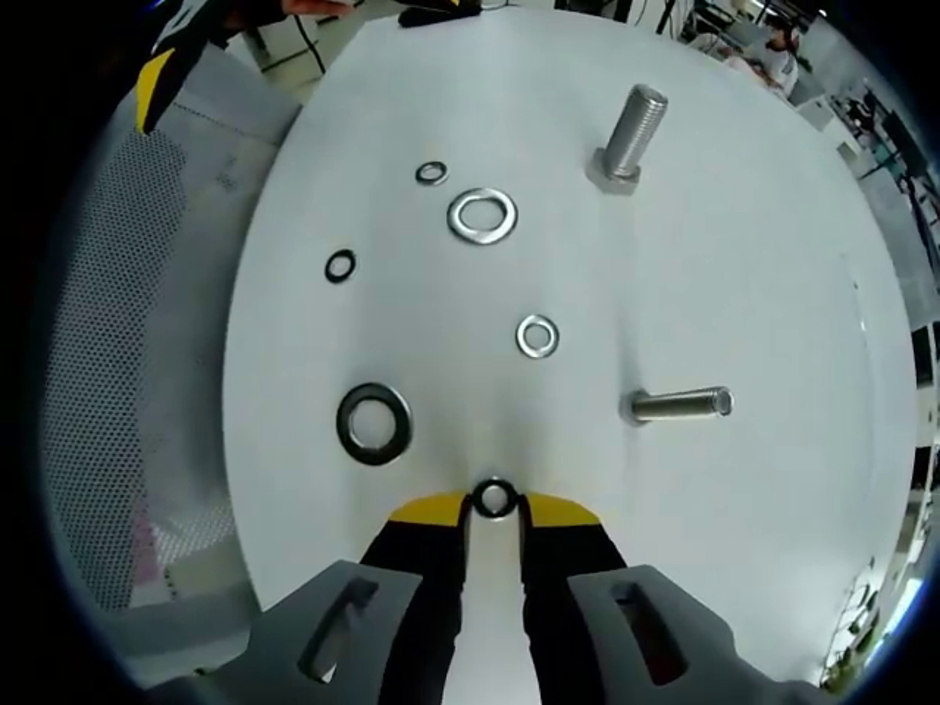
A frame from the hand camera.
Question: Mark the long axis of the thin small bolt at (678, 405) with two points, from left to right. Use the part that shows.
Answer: (621, 409) and (733, 401)

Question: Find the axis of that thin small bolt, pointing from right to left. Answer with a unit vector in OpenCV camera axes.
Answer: (0.03, 0.19, 0.98)

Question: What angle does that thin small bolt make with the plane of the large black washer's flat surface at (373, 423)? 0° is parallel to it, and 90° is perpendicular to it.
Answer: 88 degrees

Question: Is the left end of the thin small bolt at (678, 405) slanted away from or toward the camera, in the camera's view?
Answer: away

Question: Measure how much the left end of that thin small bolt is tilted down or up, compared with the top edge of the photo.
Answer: down by 4 degrees

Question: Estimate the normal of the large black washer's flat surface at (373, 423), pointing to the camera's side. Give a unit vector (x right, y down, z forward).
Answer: (-0.06, -0.20, -0.98)

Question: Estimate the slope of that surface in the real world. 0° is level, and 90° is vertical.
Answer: 0 degrees

